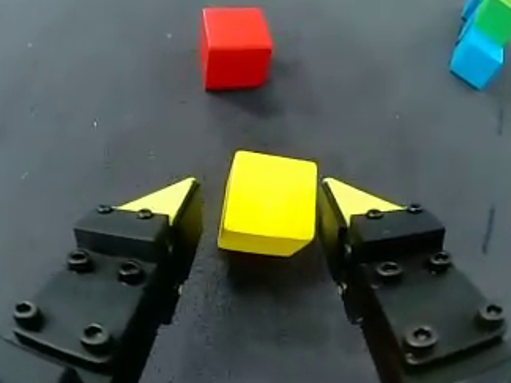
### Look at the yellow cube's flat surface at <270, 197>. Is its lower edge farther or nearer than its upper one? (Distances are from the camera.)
nearer

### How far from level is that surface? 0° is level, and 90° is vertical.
5°

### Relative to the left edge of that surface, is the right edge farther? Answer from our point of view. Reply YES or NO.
YES

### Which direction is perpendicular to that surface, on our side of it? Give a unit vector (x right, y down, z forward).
x=0.11, y=-0.44, z=-0.89

